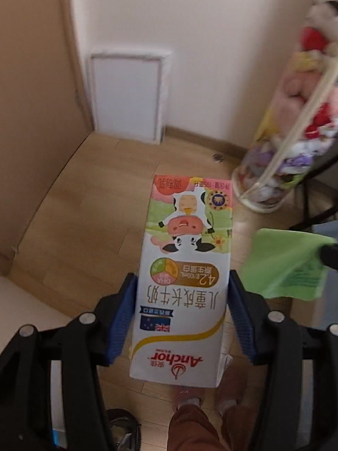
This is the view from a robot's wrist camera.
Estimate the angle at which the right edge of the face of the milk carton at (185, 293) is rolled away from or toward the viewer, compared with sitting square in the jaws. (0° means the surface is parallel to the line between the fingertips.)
3° toward the viewer

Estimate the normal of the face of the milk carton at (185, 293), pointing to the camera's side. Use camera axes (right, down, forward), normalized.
(-0.08, -0.30, -0.95)

